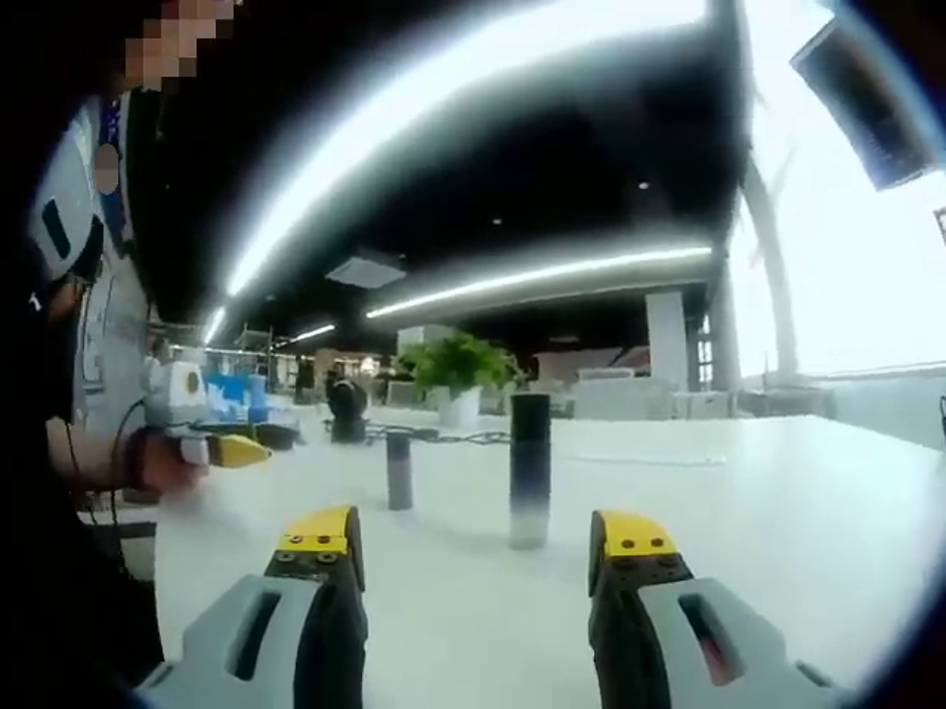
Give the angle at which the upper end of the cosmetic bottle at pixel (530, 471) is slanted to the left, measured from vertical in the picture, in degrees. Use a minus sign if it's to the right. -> 0
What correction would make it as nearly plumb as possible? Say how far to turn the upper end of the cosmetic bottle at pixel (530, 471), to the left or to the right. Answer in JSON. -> {"turn": "right", "degrees": 1}
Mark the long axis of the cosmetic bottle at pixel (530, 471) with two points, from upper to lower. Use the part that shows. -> (529, 393) and (529, 548)
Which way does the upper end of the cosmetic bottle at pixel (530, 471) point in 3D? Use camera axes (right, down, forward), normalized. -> x=-0.02, y=-1.00, z=0.09
